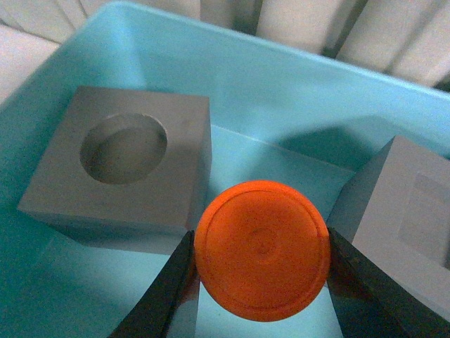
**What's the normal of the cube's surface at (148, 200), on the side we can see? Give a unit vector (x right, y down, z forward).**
(0.03, -0.52, -0.86)

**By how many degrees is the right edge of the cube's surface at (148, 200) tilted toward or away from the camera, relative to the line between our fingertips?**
away by 1°

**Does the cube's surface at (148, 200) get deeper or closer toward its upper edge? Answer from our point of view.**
deeper

